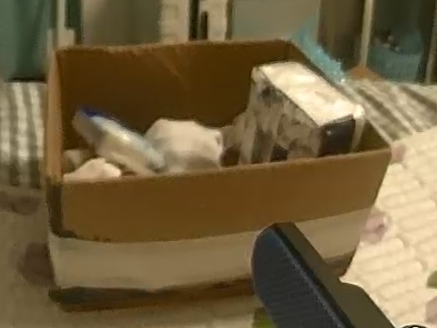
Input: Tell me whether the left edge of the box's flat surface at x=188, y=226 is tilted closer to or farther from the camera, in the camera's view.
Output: Closer
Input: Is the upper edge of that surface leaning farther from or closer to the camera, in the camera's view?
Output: Closer
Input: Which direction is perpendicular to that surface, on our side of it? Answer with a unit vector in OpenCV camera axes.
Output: x=0.30, y=0.56, z=-0.77
